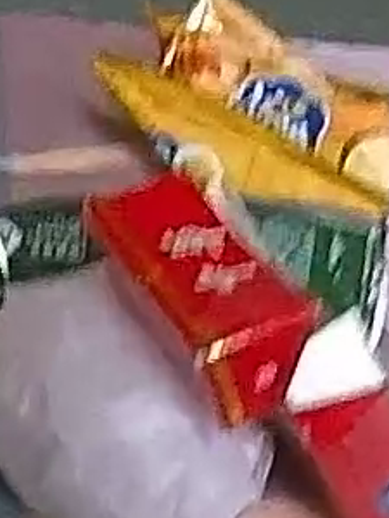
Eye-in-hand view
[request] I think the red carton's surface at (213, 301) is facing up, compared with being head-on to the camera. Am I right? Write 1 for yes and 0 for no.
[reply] 1
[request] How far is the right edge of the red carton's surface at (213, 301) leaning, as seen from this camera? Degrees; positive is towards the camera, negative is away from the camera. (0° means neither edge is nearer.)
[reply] 4
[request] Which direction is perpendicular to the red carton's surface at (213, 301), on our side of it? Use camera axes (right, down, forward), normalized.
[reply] [-0.06, -0.80, -0.59]
